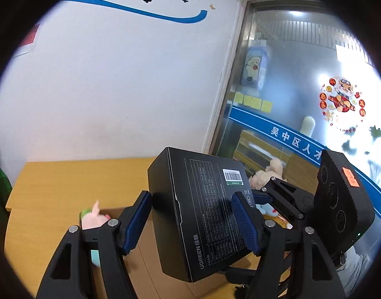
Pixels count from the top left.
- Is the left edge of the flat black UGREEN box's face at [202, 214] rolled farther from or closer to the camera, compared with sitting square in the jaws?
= closer
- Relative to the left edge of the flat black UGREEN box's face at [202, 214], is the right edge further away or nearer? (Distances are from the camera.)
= further away
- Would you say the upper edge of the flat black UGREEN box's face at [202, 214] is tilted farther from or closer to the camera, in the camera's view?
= farther
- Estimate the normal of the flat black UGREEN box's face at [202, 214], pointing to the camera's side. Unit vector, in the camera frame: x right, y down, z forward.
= [0.54, -0.46, -0.70]
